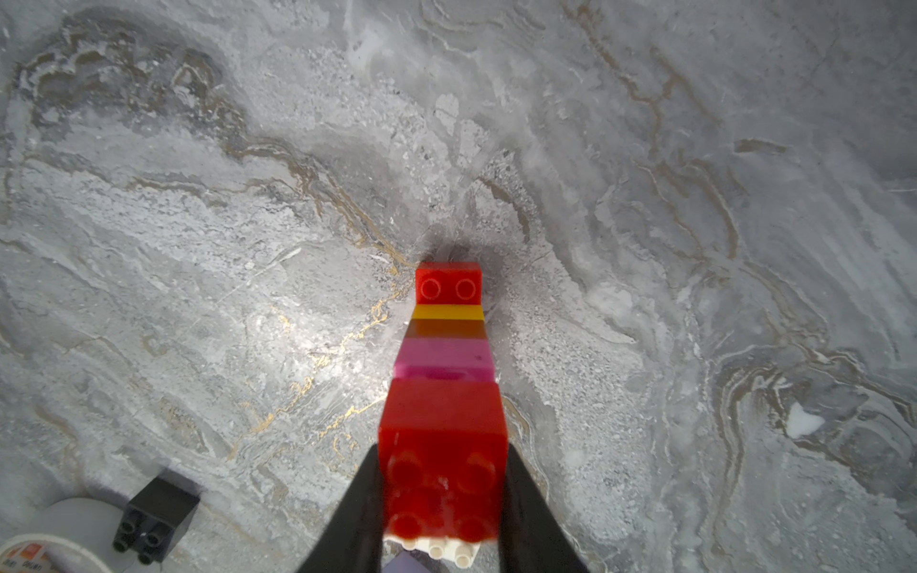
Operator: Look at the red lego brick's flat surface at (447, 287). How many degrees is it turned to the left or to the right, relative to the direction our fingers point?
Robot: 2 deg to the left
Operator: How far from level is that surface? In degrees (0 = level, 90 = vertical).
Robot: 6 deg
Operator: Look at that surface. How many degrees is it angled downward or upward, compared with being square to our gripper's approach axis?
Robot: 19 deg upward
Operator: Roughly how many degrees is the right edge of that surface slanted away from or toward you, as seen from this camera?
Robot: 2 deg toward me
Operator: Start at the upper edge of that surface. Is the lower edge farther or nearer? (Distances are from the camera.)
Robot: Farther
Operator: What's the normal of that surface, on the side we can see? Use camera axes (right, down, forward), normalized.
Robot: x=0.01, y=0.15, z=-0.99
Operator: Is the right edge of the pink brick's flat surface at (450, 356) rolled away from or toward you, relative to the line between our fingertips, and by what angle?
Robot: 1 deg away from me
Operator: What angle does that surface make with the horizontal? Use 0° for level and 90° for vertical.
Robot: 85 deg
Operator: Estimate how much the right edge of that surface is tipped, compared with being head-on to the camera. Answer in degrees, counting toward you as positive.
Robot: -3
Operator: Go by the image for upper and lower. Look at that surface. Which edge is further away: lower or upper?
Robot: The upper edge
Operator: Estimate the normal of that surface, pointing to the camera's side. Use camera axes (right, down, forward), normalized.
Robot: x=0.03, y=-0.94, z=-0.35
